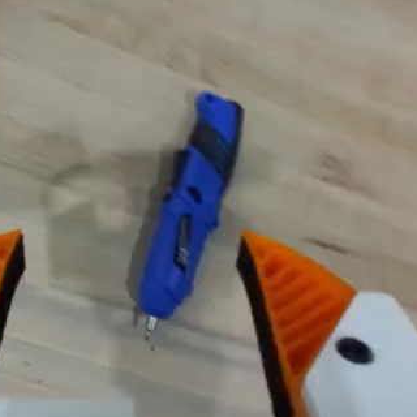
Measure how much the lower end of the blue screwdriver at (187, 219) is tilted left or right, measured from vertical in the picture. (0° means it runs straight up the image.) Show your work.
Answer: Ends: lower (145, 339); upper (229, 98)
Result: 19 degrees left
